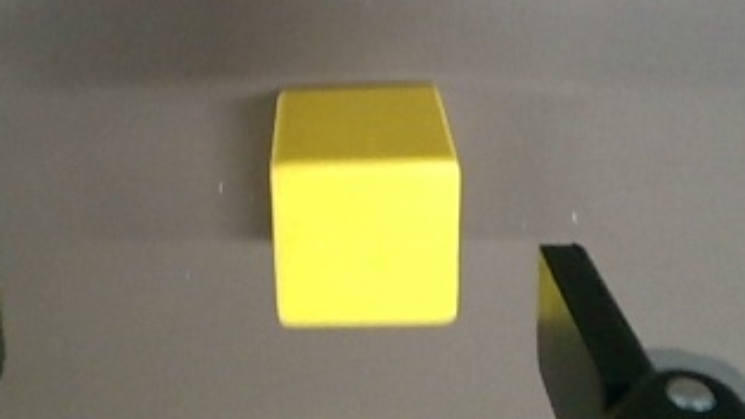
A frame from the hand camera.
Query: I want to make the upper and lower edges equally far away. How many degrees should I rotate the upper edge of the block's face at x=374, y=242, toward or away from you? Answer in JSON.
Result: {"turn": "away", "degrees": 32}
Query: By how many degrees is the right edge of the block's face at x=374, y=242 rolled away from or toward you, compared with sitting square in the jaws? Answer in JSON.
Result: {"direction": "toward", "degrees": 3}
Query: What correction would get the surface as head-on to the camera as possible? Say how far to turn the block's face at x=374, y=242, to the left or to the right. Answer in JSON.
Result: {"turn": "left", "degrees": 1}
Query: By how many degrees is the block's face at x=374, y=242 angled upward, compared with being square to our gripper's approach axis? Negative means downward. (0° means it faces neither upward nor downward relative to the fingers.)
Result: -6
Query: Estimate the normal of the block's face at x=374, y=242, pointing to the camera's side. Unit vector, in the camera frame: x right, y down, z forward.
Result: [0.01, 0.49, -0.87]
